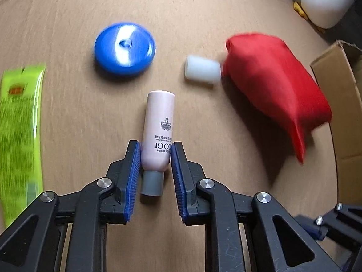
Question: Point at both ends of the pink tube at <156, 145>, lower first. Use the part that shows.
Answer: <149, 199> and <163, 90>

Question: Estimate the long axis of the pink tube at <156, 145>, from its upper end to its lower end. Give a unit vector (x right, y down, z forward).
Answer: [-0.09, 0.99, -0.14]

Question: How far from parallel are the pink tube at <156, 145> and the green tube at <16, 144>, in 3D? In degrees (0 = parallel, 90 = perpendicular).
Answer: 20°

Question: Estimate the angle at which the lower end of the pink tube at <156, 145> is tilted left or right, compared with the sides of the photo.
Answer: 7° left

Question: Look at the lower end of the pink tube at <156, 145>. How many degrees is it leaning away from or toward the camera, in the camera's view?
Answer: 5° toward

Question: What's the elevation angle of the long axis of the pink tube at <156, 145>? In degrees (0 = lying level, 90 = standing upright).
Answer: 3°

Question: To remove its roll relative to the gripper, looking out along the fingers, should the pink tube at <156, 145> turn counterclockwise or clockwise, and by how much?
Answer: turn it 9° counterclockwise

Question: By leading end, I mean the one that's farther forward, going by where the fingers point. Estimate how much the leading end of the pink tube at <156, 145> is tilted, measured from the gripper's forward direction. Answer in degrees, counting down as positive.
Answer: -55

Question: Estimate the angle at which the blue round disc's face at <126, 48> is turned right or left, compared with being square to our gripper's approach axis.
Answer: 13° right

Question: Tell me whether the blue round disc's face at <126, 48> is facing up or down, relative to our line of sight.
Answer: up

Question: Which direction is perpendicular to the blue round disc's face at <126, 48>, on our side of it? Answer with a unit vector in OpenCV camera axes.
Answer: [0.32, -0.13, -0.94]

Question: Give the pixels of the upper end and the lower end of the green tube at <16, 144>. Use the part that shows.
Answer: <24, 61> and <26, 227>

